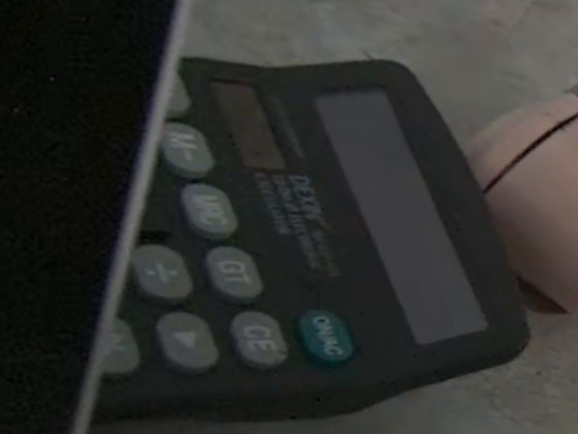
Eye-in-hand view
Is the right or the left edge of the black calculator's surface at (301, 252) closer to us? The left edge
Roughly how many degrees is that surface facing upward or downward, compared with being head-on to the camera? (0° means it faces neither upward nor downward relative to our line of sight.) Upward by 38 deg
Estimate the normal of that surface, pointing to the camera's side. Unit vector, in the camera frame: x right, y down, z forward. x=0.19, y=-0.62, z=-0.76
